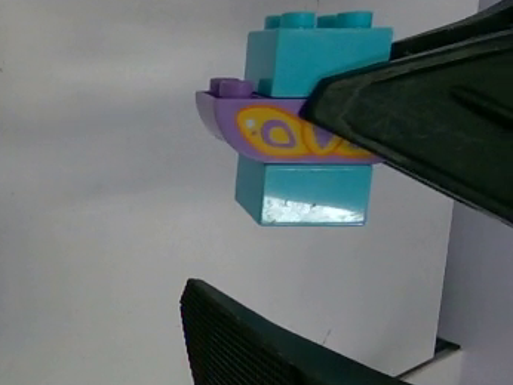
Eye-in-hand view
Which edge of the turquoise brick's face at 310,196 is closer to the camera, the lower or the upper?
Upper.
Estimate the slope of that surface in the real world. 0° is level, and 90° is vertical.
31 deg.
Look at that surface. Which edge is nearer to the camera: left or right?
Left.
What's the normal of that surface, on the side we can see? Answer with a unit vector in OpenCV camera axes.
[0.34, 0.24, -0.91]
